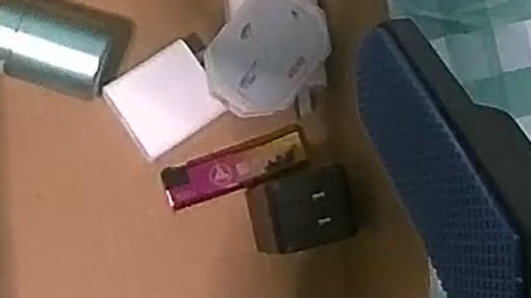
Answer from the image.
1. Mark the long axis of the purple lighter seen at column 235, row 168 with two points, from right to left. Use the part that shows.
column 304, row 140 and column 165, row 193
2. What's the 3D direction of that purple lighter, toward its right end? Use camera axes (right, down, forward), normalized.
x=0.90, y=-0.35, z=0.26
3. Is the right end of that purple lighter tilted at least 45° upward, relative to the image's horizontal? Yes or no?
no
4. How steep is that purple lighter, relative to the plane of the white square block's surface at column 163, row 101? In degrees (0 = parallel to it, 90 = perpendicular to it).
2°
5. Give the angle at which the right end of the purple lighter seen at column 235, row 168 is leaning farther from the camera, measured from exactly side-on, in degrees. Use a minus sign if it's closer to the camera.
13
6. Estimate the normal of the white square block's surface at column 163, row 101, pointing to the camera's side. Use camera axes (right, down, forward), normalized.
x=0.21, y=-0.11, z=-0.97
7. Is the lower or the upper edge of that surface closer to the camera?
lower
